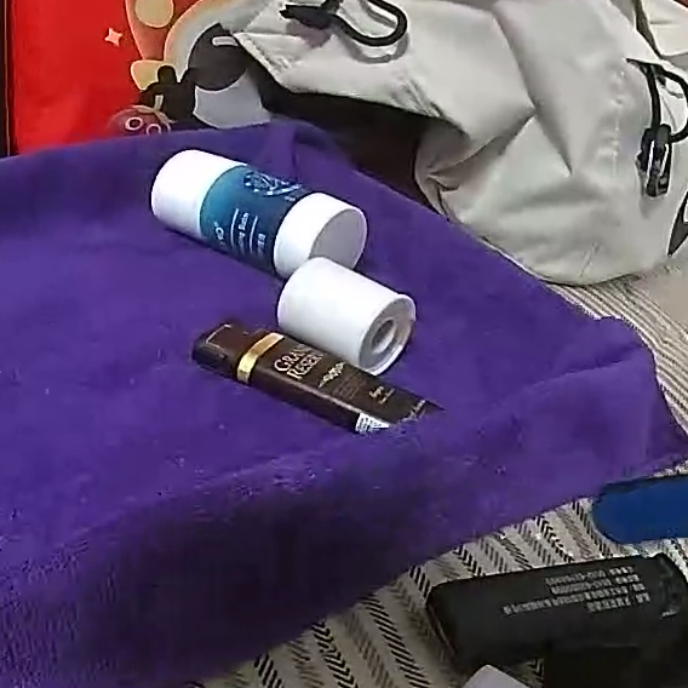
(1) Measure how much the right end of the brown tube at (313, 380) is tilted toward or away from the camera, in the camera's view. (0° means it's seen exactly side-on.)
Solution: toward the camera by 14°
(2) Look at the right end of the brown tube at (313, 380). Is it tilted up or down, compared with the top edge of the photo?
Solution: down
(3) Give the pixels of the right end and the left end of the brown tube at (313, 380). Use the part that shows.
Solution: (426, 428) and (196, 338)
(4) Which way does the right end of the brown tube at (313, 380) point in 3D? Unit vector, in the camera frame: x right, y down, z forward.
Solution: [0.91, 0.35, -0.21]
